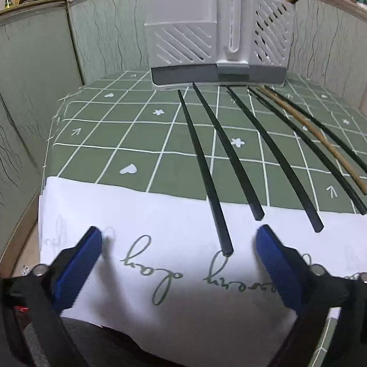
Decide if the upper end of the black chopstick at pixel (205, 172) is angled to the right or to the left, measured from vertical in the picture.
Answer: to the left
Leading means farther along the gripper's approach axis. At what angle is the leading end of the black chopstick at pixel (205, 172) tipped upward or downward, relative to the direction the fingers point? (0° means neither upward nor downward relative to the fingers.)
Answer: 32° upward
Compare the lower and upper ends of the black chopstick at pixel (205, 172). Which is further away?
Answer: the upper end
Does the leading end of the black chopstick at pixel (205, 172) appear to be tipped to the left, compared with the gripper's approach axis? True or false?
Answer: true
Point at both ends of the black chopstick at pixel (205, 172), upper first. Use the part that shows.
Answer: (178, 90) and (229, 256)
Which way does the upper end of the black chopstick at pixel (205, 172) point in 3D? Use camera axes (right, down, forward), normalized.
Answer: (-0.15, -0.75, 0.64)
